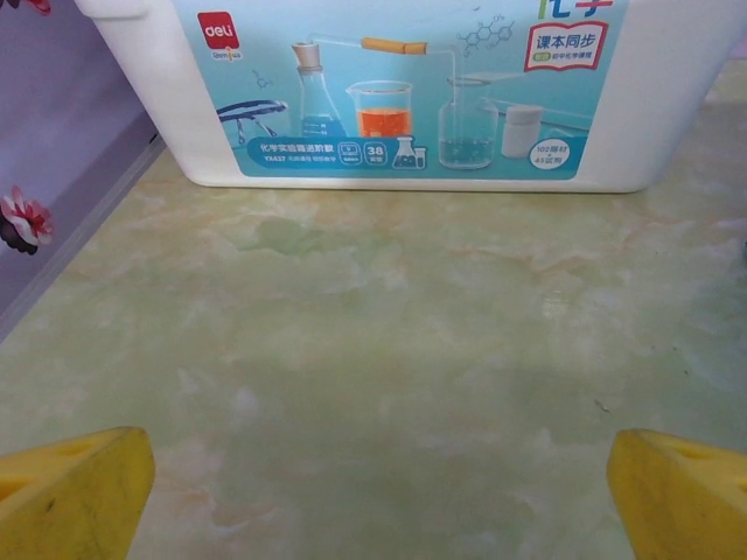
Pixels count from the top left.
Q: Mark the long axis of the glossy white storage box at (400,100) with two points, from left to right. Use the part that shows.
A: (98,105) and (726,97)
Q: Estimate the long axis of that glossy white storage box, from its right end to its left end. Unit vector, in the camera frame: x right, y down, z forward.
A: (-0.99, -0.05, 0.16)
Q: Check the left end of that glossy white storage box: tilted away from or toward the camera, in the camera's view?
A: away from the camera
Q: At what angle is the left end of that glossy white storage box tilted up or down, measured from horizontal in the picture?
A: 1 deg down
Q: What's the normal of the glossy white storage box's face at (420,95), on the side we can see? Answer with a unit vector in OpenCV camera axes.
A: (-0.14, 0.80, -0.58)
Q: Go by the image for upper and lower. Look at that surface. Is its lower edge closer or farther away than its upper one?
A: farther away
